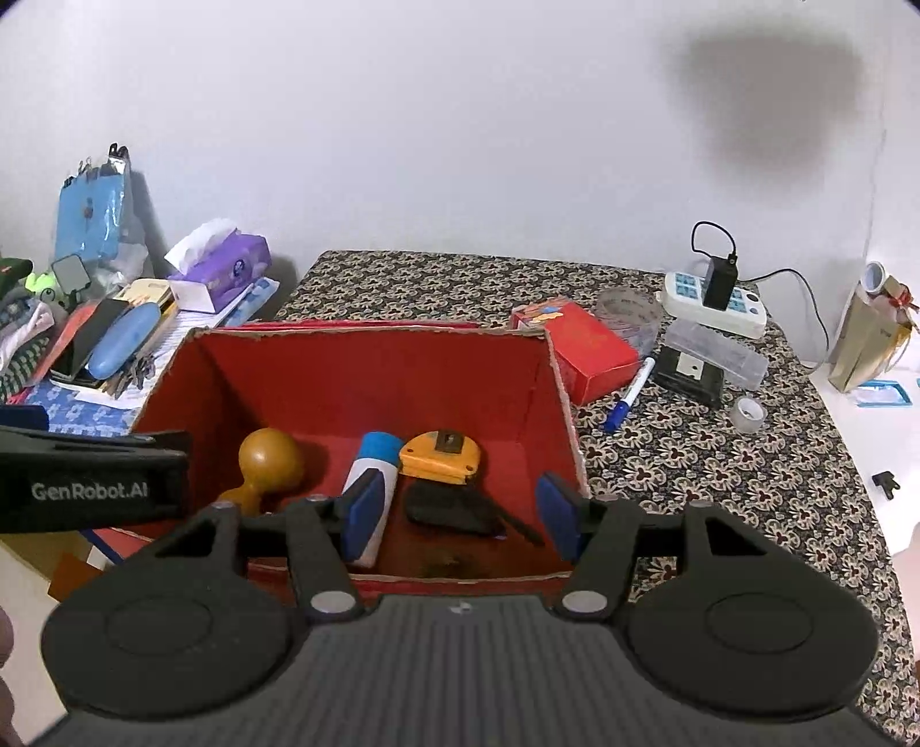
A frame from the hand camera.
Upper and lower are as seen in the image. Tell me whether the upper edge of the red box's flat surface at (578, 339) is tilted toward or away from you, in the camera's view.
Away.
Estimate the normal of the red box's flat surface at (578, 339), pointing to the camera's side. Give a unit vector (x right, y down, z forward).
x=0.01, y=-0.73, z=-0.68
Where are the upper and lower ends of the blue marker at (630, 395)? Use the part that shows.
(653, 358) and (606, 432)
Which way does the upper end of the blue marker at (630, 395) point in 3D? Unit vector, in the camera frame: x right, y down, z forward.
x=0.63, y=-0.53, z=0.57
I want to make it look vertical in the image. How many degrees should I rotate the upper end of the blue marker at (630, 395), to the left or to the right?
Turn it 32 degrees left.
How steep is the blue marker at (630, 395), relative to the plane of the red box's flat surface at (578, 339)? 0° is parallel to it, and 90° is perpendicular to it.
1 degree.
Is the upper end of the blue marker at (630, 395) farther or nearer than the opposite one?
Farther.
